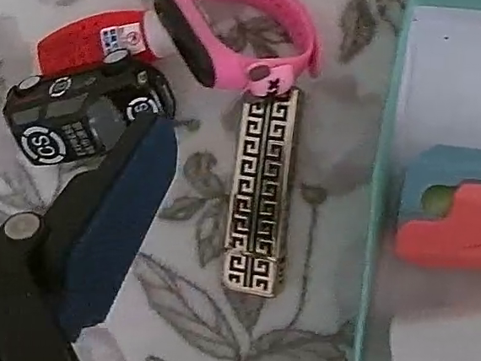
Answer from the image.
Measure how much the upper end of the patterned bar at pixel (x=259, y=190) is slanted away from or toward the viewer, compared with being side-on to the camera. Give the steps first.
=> Ends: upper (x=273, y=84); lower (x=248, y=296)
Axis, lower to upper (right, down, forward): [0.14, -0.99, -0.08]
Result: 5° toward the viewer
